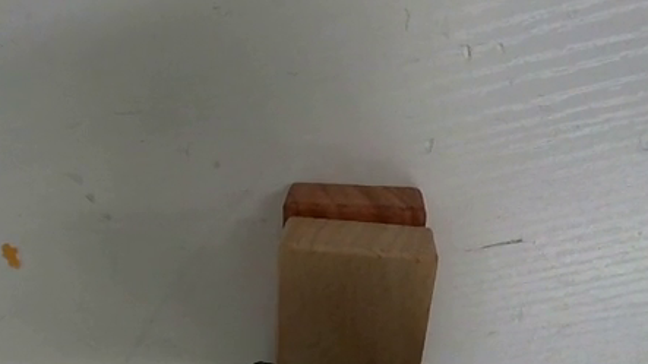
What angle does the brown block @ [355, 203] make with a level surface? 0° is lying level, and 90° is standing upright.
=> 0°
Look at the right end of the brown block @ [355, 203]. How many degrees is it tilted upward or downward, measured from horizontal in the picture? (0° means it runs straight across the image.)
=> 3° downward
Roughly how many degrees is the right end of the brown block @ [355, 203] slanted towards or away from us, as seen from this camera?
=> 1° towards us
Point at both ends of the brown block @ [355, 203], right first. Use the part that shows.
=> [426, 206] and [284, 199]
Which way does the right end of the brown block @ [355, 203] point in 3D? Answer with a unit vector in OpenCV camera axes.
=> [1.00, 0.04, -0.07]
